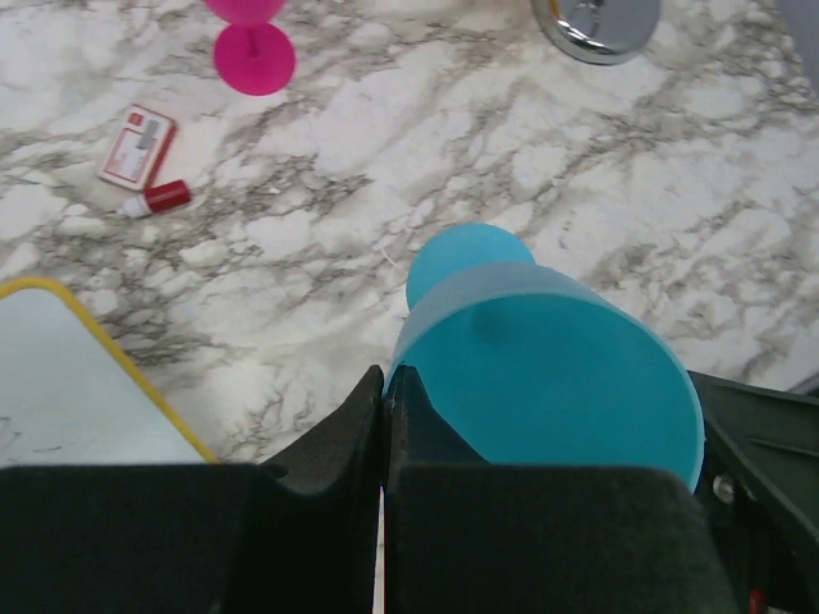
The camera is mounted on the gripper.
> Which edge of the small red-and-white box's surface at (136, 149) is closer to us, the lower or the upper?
the lower edge
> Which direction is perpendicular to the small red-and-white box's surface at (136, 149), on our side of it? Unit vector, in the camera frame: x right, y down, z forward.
(0.20, -0.12, -0.97)
